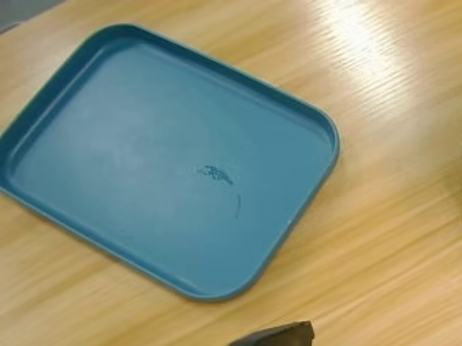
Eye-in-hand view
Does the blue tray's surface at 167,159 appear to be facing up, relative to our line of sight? Yes.
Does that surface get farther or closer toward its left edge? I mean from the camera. Farther.
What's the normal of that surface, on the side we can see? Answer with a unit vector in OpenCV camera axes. [-0.38, -0.54, -0.75]
